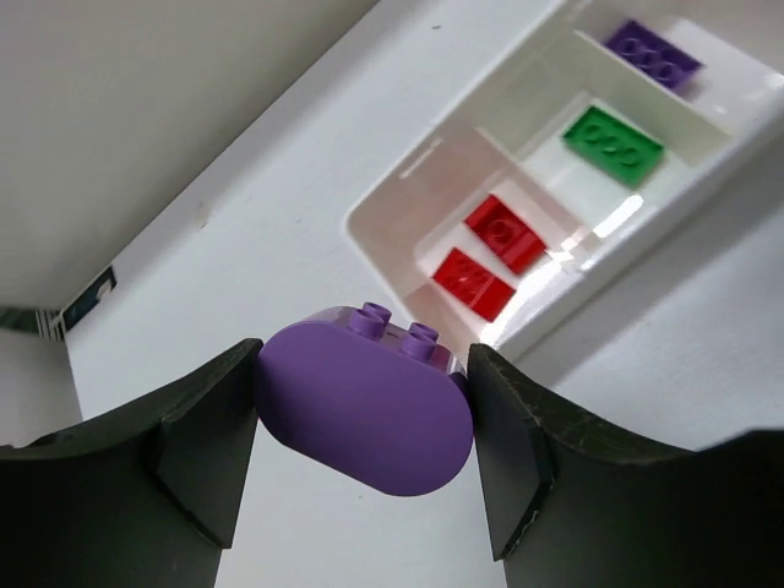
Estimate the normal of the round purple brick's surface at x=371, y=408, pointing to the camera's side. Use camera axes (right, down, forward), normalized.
[-0.16, 0.10, -0.98]
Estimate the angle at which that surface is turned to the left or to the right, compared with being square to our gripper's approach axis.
13 degrees left
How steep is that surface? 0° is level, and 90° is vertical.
24 degrees
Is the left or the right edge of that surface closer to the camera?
right
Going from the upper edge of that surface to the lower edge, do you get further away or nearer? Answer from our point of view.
further away
